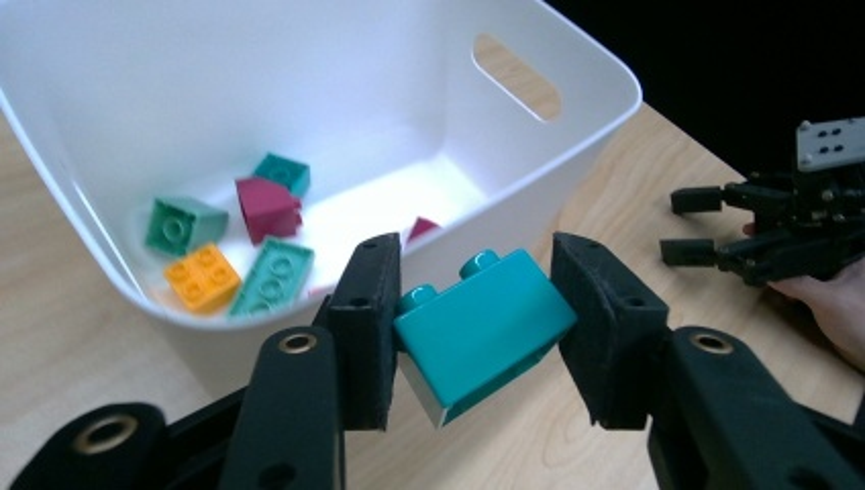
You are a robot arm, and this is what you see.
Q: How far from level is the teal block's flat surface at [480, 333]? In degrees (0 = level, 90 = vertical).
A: 12 degrees.
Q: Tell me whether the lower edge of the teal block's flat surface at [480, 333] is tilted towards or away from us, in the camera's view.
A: Towards us.
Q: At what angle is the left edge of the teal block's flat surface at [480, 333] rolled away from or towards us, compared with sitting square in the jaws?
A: 3 degrees towards us.
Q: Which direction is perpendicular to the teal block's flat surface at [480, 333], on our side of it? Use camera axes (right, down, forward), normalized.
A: (0.05, -0.46, -0.89)
